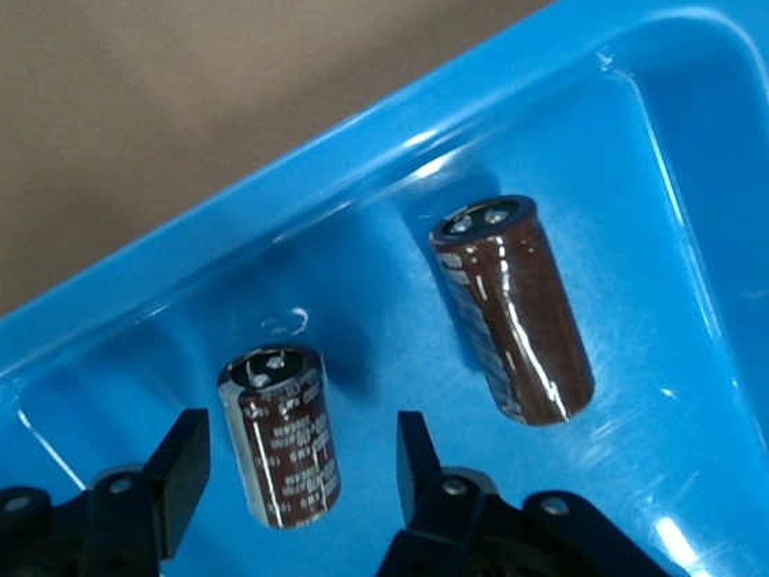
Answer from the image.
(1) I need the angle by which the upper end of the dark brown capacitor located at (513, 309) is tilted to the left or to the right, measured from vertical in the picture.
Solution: 18° to the left
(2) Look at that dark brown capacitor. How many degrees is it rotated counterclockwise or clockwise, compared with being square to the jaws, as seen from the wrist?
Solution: 22° counterclockwise
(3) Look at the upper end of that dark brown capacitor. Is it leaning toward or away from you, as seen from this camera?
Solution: toward me
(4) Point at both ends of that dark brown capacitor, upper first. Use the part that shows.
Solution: (479, 202) and (550, 424)
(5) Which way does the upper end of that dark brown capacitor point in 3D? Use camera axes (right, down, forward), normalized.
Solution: [-0.34, -0.85, -0.40]
